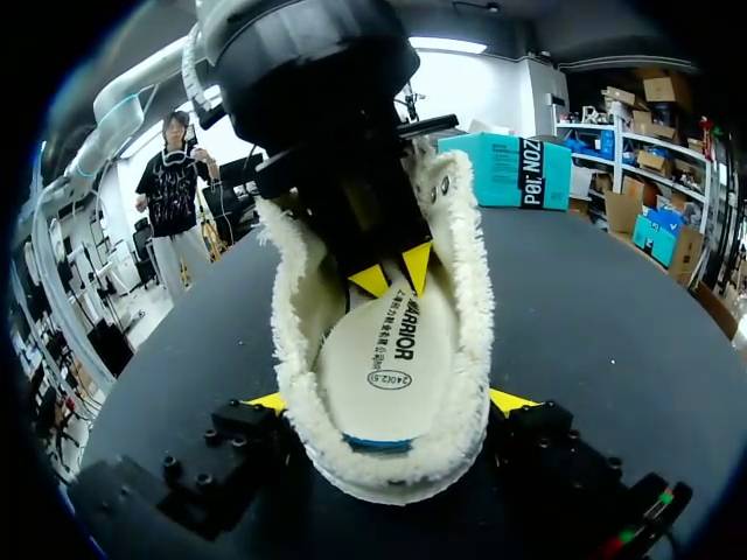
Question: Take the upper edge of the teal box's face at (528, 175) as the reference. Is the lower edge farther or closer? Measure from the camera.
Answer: farther

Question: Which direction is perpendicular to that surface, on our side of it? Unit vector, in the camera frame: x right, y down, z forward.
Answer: [0.00, 0.51, -0.86]

